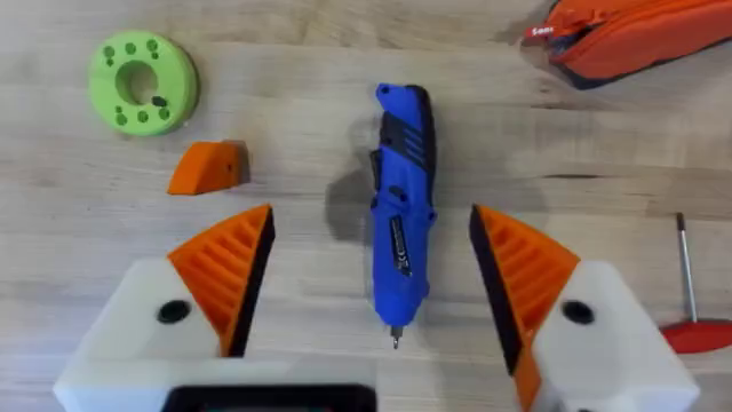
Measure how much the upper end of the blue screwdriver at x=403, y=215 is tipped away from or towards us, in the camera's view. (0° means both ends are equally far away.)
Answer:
towards by 6 deg
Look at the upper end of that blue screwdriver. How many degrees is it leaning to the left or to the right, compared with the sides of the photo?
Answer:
right by 3 deg
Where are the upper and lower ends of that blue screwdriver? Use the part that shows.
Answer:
x=410, y=84 and x=395, y=348
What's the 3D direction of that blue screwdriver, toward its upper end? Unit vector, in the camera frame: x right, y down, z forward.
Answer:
(0.05, -1.00, -0.08)
